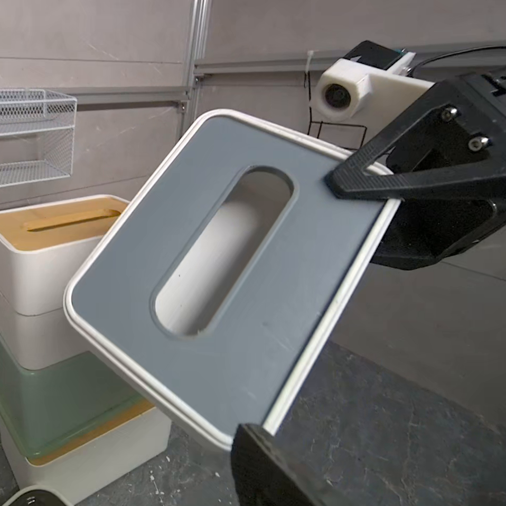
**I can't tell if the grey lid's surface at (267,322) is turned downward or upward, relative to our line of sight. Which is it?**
Upward.

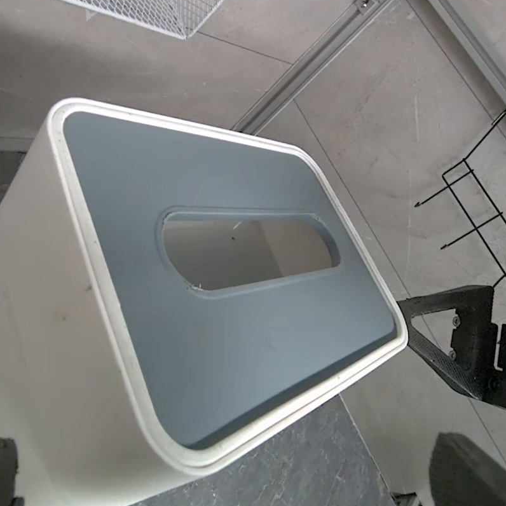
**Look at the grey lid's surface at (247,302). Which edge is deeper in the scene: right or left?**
The right edge.

